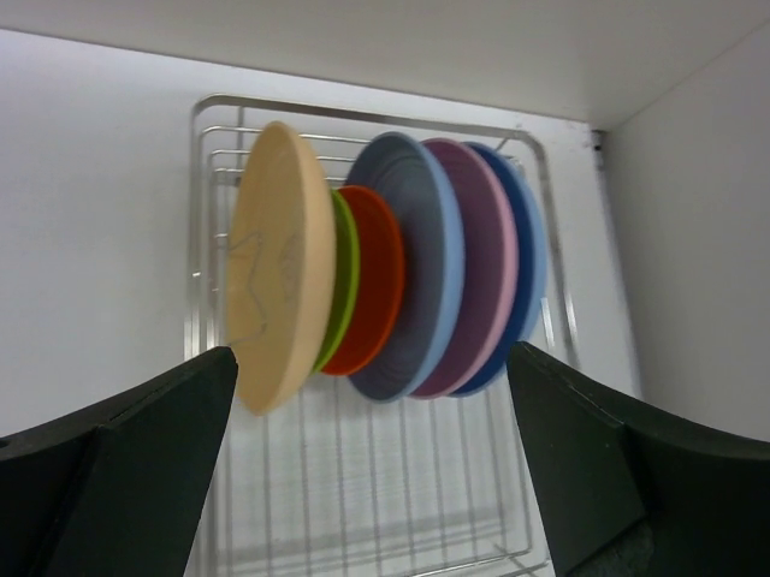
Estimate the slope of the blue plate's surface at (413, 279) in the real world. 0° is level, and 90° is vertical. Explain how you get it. Normal (right, down, forward): (-0.88, -0.05, -0.48)
Up: (0.32, -0.24, -0.92)
Result: 80°
